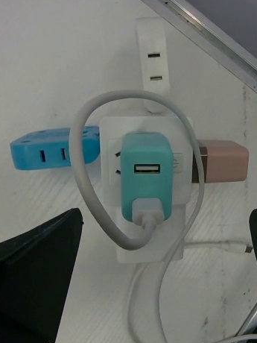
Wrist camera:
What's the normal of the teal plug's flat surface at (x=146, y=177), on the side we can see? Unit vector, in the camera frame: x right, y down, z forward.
[-0.10, 0.20, -0.98]
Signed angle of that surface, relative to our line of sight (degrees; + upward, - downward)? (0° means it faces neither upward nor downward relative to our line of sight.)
-12
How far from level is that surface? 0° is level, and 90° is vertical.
16°
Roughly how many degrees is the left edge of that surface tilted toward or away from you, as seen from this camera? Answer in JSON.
{"direction": "away", "degrees": 3}
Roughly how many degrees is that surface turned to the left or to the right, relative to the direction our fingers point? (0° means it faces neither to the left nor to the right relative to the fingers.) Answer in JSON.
{"direction": "right", "degrees": 2}
